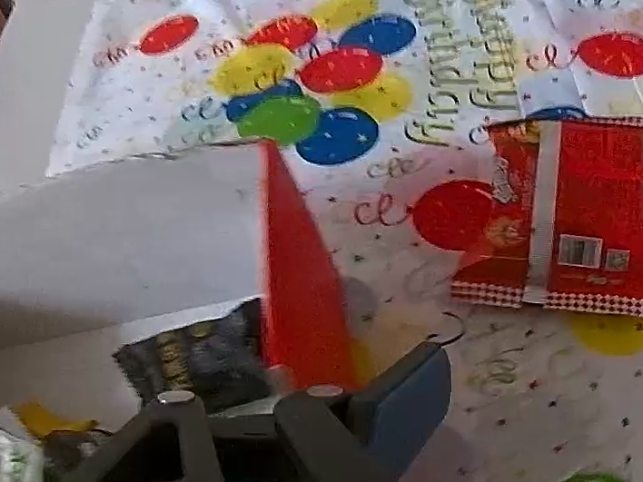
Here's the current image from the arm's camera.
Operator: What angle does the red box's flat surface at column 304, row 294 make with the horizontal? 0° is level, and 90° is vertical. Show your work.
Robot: Normal (right, down, forward): x=0.95, y=-0.21, z=-0.22
Up: x=-0.26, y=-0.51, z=-0.82
Result: 88°
